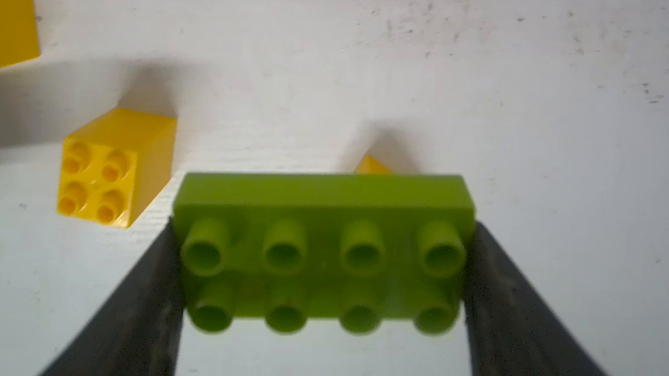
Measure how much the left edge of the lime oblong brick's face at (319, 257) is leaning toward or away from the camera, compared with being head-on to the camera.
2° away from the camera
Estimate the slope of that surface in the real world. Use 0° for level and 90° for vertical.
9°
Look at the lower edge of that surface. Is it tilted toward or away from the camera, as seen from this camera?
away from the camera
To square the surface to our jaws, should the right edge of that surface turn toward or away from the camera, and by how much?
turn it 1° away from the camera
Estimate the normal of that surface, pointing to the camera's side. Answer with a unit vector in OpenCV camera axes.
x=0.01, y=0.58, z=-0.81
